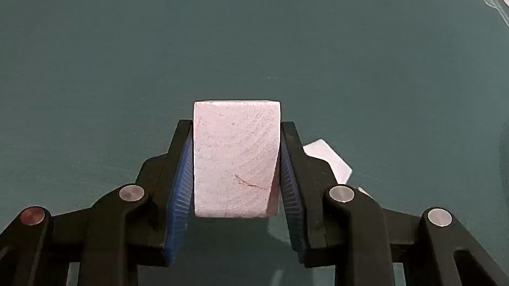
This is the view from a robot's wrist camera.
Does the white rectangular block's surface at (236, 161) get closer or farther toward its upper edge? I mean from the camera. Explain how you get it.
Normal (right, down, forward): [0.04, 0.17, -0.98]
Result: closer
